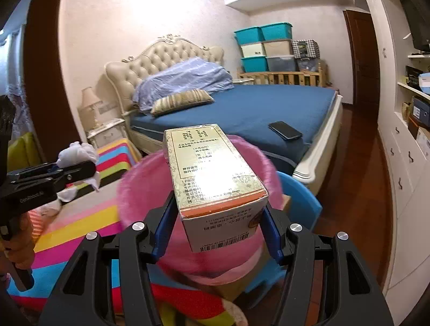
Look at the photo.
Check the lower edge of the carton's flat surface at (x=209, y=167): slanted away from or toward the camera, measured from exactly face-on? toward
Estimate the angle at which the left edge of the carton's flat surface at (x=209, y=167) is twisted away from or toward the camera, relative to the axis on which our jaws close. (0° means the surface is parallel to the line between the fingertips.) 2 deg toward
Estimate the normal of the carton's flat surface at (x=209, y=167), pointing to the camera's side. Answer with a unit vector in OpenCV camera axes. x=0.03, y=-0.75, z=-0.67
